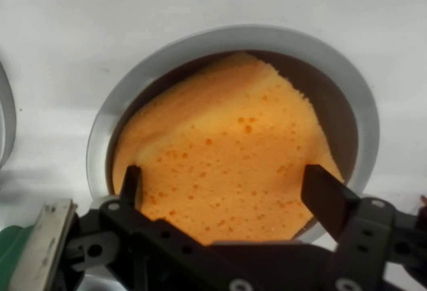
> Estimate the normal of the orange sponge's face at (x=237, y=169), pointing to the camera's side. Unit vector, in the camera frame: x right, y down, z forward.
x=0.21, y=0.40, z=-0.89
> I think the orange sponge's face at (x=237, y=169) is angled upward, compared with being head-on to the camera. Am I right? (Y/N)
N
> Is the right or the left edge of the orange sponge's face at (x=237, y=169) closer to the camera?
left
